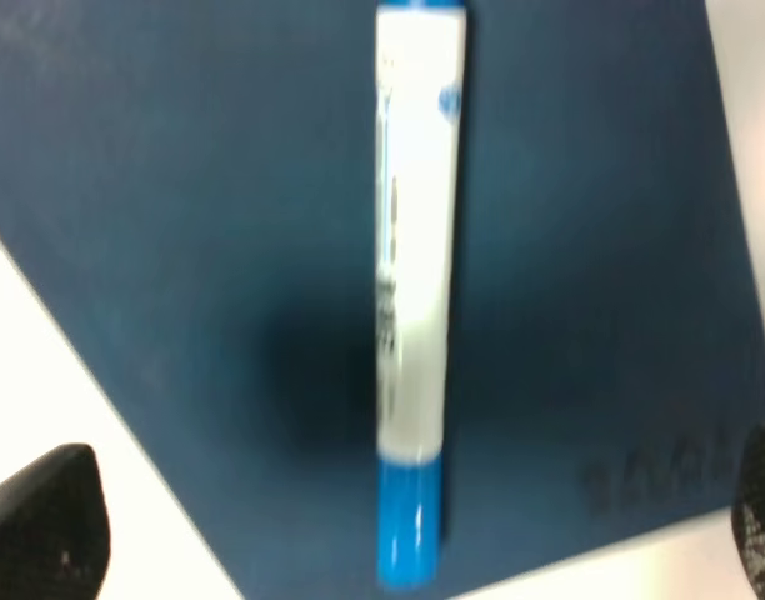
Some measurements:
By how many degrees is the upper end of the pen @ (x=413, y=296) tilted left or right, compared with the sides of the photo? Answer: Right by 1 deg
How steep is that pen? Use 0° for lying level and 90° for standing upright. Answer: 2 deg
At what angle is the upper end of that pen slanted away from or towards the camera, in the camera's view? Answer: Towards by 26 deg
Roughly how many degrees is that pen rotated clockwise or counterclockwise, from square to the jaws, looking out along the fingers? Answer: Clockwise by 1 deg
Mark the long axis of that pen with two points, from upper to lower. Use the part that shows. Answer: (x=417, y=0) and (x=409, y=589)
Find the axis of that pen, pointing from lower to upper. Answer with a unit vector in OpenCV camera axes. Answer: x=0.00, y=-0.92, z=-0.38
